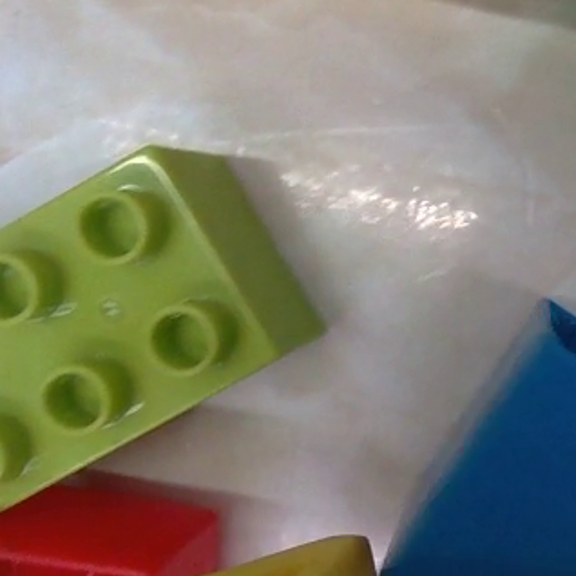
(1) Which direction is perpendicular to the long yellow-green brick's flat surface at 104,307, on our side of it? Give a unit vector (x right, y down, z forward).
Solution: x=-0.36, y=0.12, z=-0.92
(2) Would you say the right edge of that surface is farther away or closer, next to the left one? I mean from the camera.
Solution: closer
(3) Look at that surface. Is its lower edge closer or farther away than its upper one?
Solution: farther away
